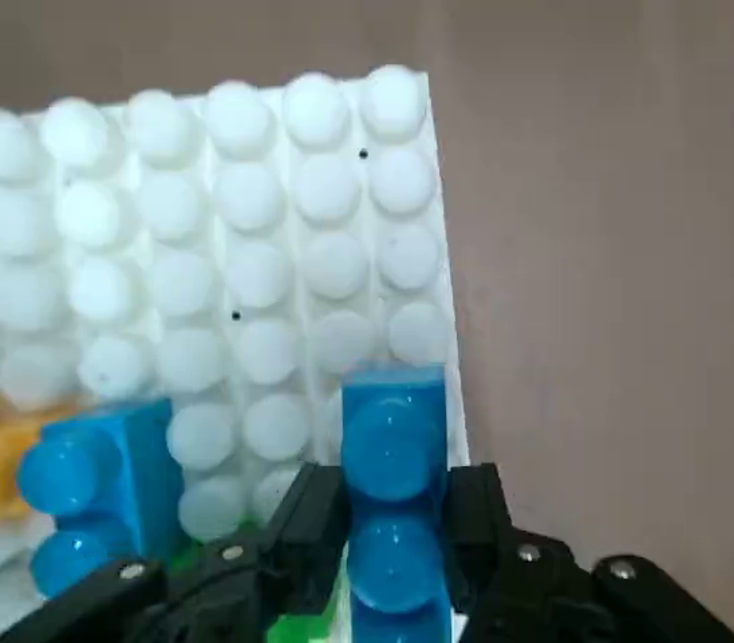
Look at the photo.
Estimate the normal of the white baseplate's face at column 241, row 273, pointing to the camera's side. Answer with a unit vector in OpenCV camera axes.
(-0.10, 0.05, -0.99)
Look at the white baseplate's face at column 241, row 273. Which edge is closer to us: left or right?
right
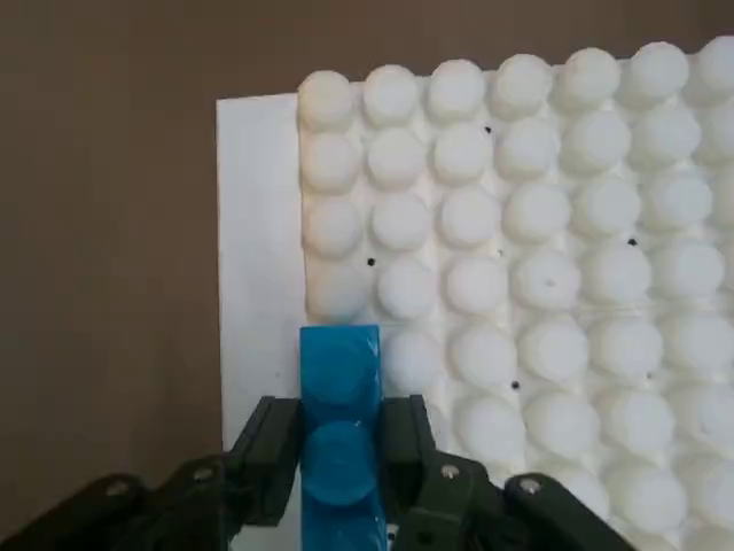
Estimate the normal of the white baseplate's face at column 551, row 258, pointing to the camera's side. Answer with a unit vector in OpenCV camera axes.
(-0.06, -0.13, -0.99)
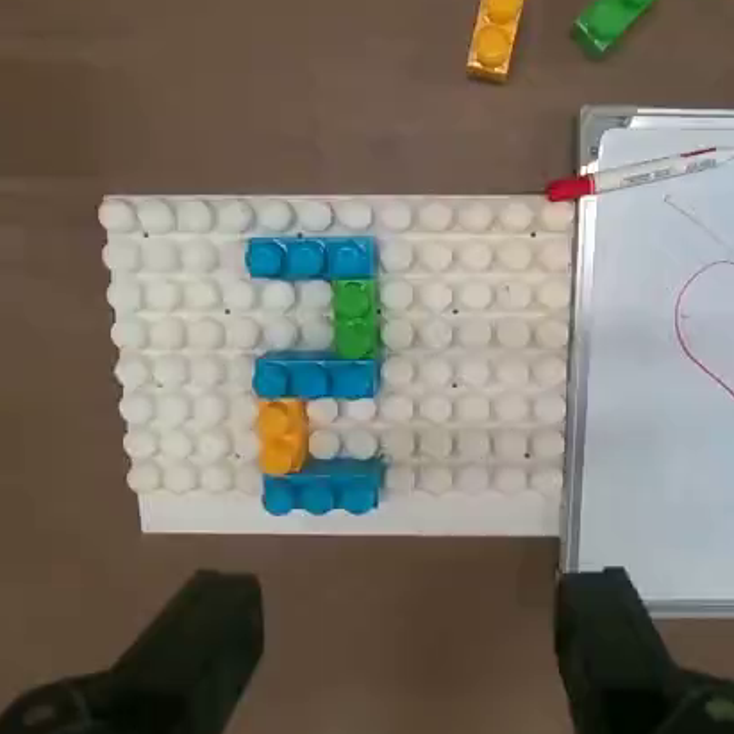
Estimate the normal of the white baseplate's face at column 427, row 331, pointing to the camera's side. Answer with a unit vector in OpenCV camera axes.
(-0.13, 0.22, -0.97)
